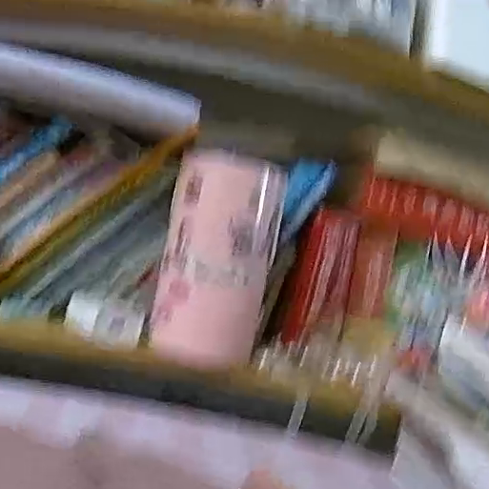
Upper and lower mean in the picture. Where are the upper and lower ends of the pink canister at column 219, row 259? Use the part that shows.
column 237, row 154 and column 199, row 366

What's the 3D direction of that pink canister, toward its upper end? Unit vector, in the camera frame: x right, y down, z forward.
(0.20, -0.98, -0.03)

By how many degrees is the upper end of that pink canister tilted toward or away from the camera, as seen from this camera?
Toward by 4°.

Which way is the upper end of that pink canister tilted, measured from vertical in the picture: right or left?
Right.

